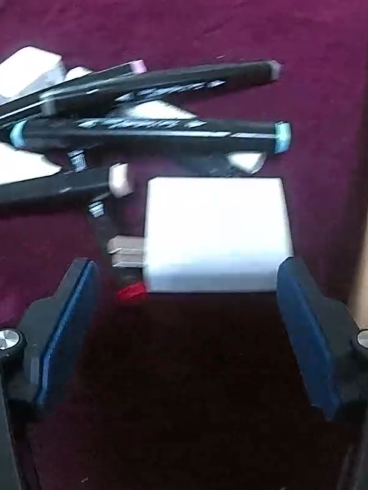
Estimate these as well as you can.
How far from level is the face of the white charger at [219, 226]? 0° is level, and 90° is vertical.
3°
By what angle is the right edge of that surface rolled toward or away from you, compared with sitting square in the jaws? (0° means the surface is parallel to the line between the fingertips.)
4° toward me
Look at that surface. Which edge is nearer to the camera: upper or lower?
the lower edge
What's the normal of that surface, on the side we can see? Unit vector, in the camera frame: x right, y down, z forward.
[-0.06, -0.40, -0.91]
